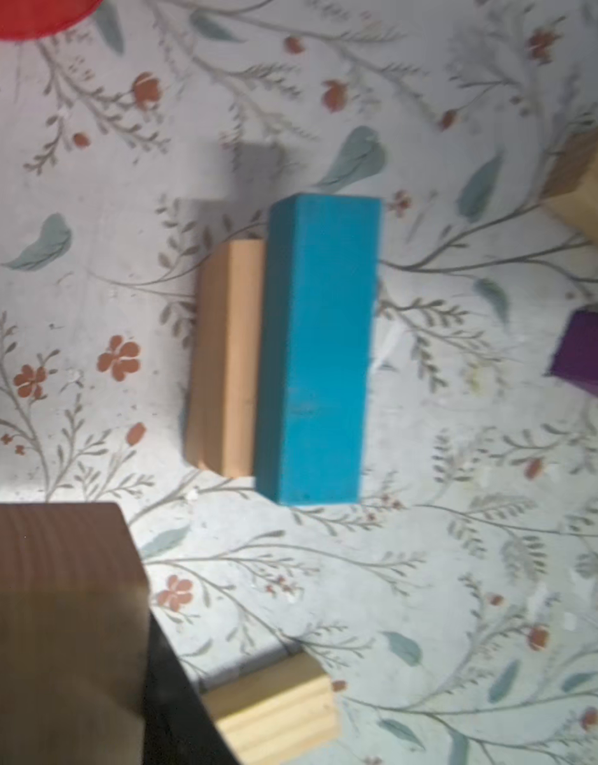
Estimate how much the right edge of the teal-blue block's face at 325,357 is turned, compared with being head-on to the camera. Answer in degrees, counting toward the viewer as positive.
-40
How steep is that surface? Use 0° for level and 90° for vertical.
1°
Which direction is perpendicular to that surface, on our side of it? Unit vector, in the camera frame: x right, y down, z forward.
(0.60, 0.09, -0.79)
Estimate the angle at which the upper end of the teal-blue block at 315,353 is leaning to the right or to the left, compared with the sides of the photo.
right by 5°
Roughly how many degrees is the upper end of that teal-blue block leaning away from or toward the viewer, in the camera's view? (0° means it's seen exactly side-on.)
0°
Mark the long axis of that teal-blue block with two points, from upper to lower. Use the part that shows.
331,190 and 301,507
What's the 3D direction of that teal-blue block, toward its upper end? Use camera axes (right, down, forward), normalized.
(0.09, -0.99, -0.05)
